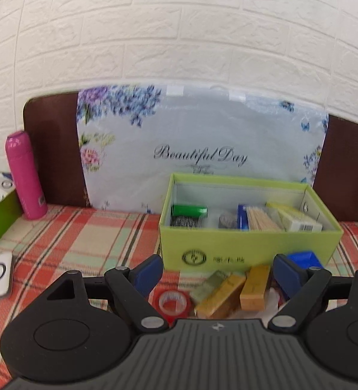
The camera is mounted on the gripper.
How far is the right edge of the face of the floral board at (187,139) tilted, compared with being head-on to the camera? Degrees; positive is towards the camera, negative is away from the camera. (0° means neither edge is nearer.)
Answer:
3
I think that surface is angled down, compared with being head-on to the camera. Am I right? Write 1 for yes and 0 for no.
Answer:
1
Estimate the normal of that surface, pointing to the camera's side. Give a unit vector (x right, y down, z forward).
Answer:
x=-0.08, y=0.48, z=-0.87
